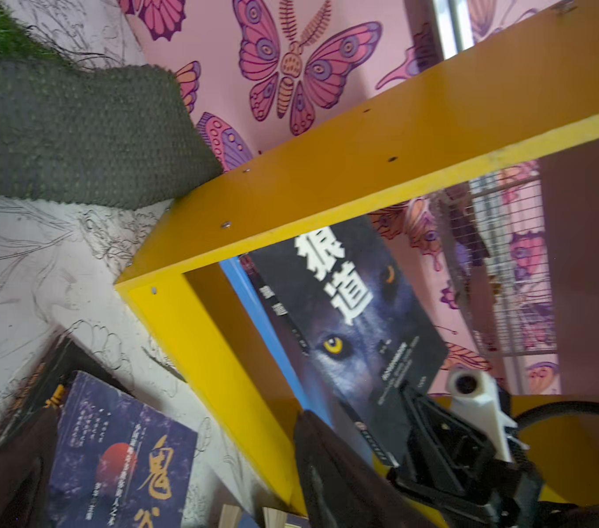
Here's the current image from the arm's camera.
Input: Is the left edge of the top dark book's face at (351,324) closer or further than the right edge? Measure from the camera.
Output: Closer.
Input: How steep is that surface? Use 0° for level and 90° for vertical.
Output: 30 degrees.
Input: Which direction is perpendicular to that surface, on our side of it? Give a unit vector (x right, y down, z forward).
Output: x=0.70, y=-0.20, z=-0.69
